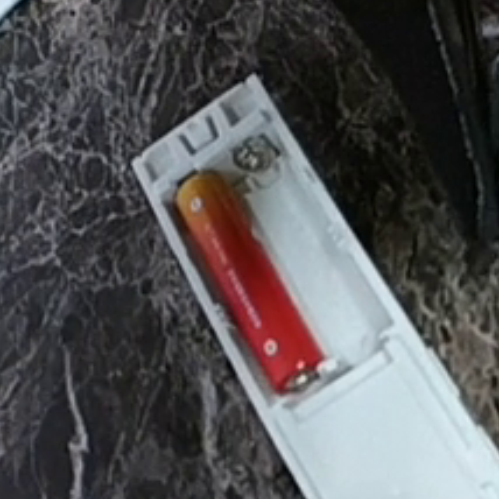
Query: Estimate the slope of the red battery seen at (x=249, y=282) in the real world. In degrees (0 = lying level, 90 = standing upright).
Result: 1°
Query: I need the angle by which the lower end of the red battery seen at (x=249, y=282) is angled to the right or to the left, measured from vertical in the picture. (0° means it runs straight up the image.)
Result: 28° right
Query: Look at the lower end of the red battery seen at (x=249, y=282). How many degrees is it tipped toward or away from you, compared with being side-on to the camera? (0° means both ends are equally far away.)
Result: 25° toward
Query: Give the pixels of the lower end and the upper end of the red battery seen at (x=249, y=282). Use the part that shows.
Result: (x=305, y=386) and (x=194, y=176)
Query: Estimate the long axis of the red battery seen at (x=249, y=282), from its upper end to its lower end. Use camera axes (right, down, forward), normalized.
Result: x=0.43, y=0.79, z=-0.44
